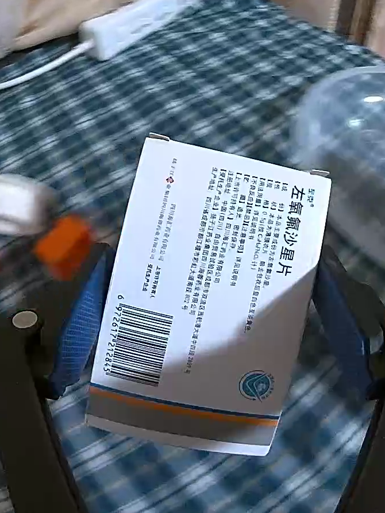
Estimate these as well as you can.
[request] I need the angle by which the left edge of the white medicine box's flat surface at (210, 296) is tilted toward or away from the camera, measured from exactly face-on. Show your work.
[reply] Normal (right, down, forward): (0.00, -0.07, -1.00)
Result: 3° toward the camera
